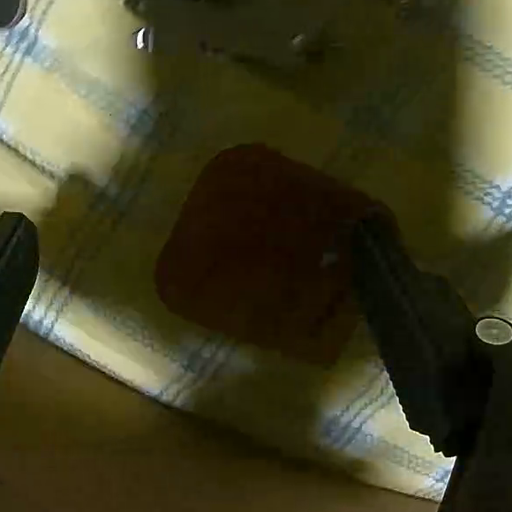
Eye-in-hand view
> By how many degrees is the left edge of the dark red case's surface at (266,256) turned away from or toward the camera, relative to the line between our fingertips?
14° away from the camera
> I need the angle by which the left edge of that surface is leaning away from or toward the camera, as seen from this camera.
7° away from the camera
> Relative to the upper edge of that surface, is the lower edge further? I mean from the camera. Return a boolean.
True
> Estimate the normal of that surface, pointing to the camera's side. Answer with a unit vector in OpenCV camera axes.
x=-0.12, y=0.38, z=-0.92
